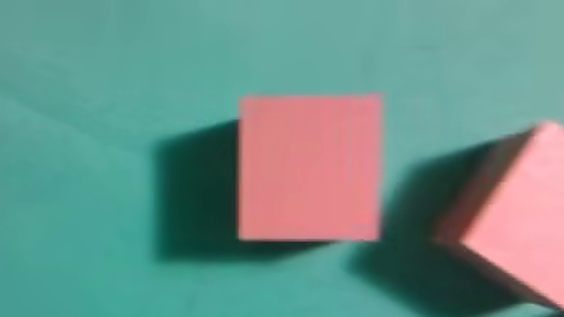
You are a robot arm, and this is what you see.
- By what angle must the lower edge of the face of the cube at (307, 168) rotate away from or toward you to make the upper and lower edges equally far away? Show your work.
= Normal (right, down, forward): [0.07, -0.11, -0.99]
Result: Turn it away from me by 6 deg.
